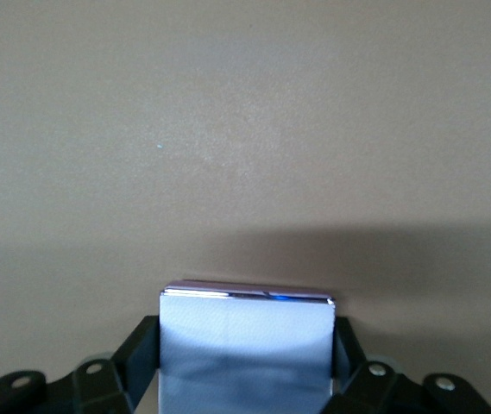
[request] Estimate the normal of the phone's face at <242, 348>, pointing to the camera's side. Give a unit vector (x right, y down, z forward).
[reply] x=-0.12, y=0.00, z=-0.99
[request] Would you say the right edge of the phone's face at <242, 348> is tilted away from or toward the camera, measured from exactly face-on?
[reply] toward
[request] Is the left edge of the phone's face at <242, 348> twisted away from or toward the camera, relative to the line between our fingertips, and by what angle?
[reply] away by 3°
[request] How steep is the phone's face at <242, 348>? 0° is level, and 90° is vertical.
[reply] 3°
